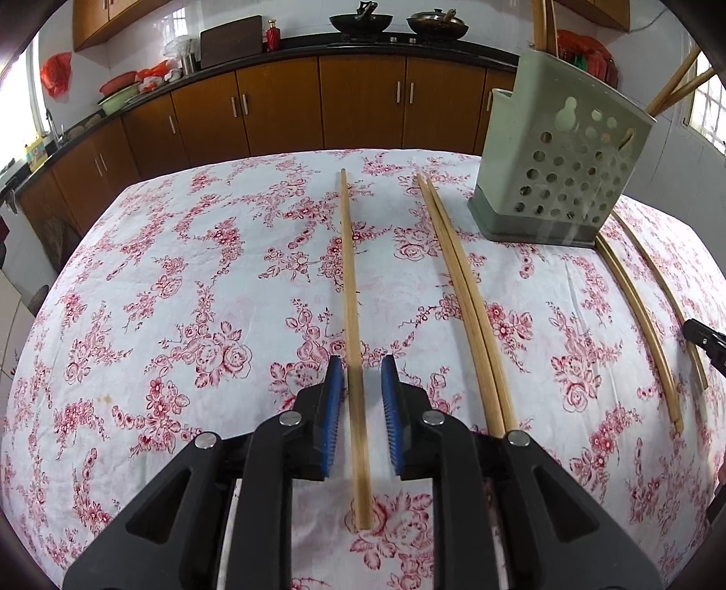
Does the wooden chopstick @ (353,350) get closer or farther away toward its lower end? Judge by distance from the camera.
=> closer
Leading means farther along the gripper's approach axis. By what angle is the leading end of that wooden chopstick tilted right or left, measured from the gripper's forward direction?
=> 5° left
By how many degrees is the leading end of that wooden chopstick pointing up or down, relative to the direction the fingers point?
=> 37° up
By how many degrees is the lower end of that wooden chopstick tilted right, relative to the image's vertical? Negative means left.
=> 3
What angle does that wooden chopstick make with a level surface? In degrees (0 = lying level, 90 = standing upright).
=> 0°
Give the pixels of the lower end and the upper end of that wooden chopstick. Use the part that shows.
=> (366,529) and (344,168)
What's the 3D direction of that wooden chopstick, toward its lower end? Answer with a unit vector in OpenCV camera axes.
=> (0.07, 0.79, -0.61)
